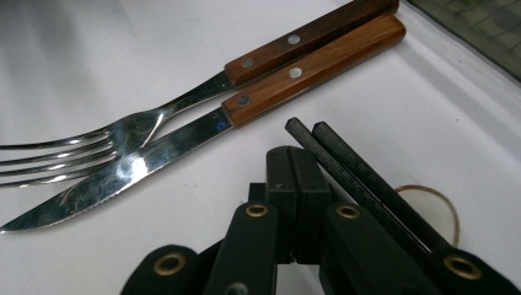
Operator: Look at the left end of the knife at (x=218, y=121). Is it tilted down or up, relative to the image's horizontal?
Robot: Down
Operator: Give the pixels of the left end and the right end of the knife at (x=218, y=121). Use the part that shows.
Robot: (x=4, y=237) and (x=401, y=22)
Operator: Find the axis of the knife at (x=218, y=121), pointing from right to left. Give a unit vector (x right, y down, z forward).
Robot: (-0.87, 0.49, -0.09)
